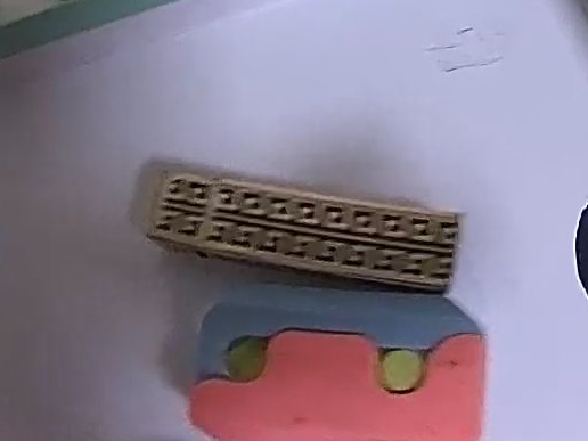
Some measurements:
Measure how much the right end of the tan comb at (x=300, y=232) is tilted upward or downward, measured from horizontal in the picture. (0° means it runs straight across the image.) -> 11° down.
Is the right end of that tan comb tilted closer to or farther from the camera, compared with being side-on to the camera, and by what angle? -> 10° closer.
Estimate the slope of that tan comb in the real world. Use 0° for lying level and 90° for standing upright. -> 0°.
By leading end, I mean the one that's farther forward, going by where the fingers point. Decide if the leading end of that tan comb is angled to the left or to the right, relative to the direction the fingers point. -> Left.
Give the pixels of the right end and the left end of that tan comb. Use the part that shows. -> (x=457, y=257) and (x=143, y=198)
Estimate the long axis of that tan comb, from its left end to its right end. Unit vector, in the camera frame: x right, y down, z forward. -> x=0.97, y=0.19, z=-0.18
